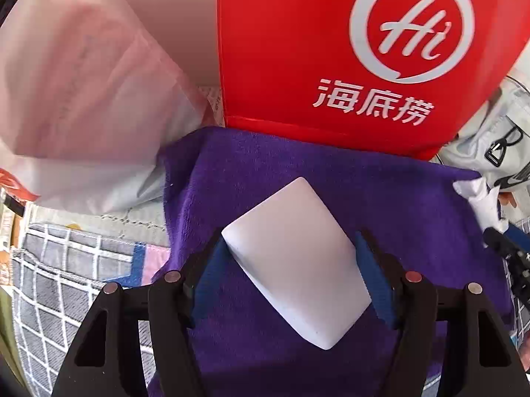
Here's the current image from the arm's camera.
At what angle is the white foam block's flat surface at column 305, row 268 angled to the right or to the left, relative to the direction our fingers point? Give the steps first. Normal (right, down, forward): x=0.05, y=-0.22, z=-0.98
Fingers: x=0.10, y=-0.37, z=0.92
Result: 10 degrees to the right
